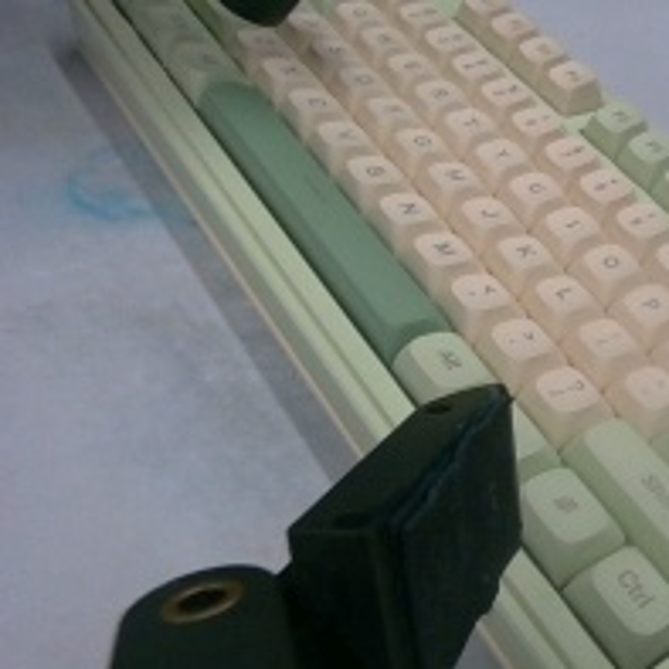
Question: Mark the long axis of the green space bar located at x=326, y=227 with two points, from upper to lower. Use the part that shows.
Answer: x=216, y=84 and x=419, y=348

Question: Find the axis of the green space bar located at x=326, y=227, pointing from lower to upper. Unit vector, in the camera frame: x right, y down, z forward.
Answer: [-0.39, -0.62, 0.68]

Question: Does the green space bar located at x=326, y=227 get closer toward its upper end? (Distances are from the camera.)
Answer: no

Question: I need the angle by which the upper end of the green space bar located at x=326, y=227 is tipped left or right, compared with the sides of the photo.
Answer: 38° left

